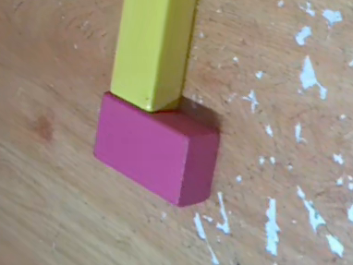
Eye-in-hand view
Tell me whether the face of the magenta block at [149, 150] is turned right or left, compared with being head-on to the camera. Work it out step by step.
Normal (right, down, forward): [-0.80, 0.07, -0.59]
Result: left
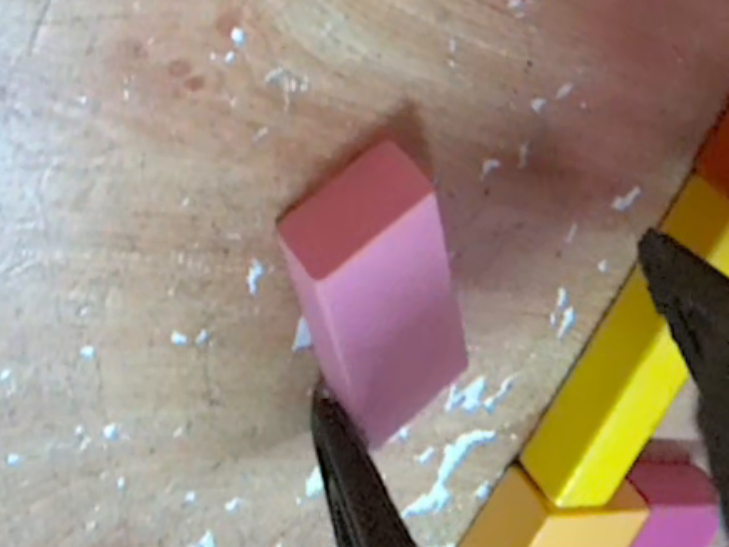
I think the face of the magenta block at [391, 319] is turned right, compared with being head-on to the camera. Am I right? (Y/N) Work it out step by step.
Normal (right, down, forward): [0.63, 0.63, -0.46]
Result: Y
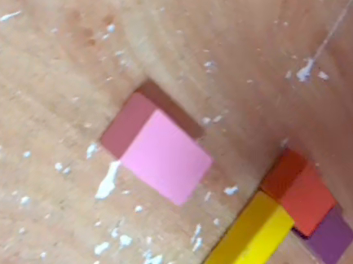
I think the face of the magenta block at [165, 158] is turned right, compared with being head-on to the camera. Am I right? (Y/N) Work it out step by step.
Normal (right, down, forward): [0.68, 0.50, -0.54]
Result: Y
